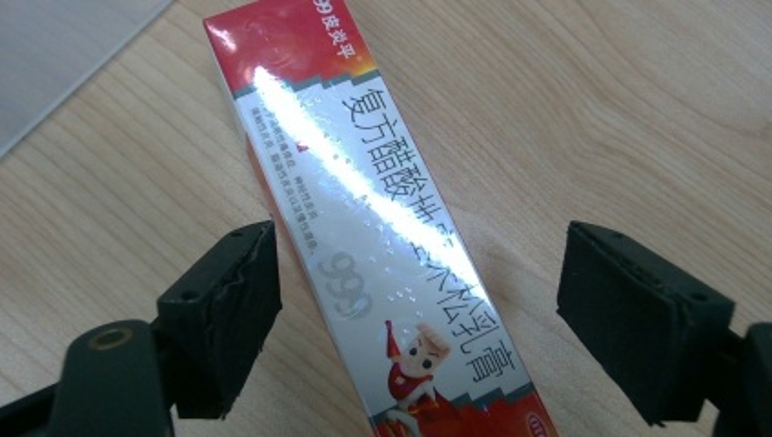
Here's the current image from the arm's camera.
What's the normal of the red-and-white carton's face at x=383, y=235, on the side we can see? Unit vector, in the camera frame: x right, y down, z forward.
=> [0.05, -0.17, -0.98]
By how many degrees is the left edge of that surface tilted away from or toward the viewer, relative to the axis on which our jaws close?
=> toward by 2 degrees
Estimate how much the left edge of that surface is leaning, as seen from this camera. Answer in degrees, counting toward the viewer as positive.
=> 2
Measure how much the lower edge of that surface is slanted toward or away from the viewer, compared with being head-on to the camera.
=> toward by 8 degrees
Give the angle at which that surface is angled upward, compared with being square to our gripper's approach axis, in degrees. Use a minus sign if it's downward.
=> 27
